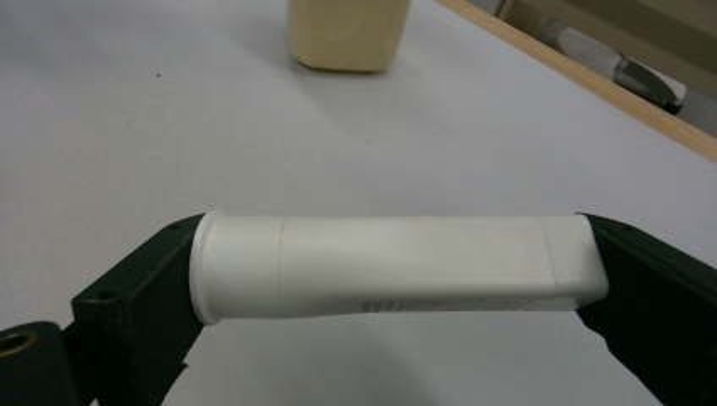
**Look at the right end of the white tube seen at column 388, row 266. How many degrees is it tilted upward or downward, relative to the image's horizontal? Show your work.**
Ends: right column 604, row 264; left column 190, row 267
Result: 0 degrees

